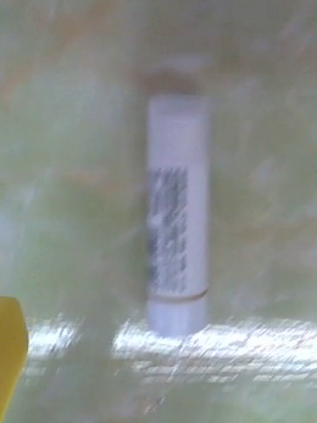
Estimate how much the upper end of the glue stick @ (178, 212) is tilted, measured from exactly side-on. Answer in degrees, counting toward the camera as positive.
14
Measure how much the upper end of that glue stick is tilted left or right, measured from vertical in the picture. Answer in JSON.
{"direction": "left", "degrees": 1}
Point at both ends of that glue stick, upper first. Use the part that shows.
(177, 95) and (181, 335)
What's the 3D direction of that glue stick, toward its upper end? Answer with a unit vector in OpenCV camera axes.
(-0.03, -0.97, -0.23)
